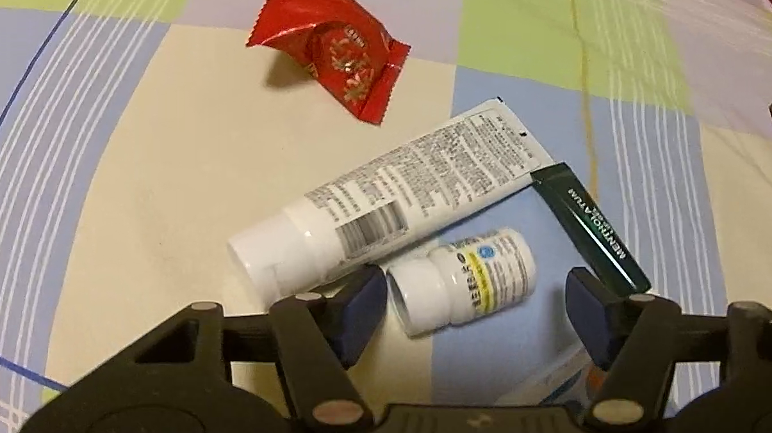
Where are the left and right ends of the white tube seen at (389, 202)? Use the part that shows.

(244, 279) and (535, 124)

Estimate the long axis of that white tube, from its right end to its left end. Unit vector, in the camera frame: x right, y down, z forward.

[-0.77, 0.43, -0.48]

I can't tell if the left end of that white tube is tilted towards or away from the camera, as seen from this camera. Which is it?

towards

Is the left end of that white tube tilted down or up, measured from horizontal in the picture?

down

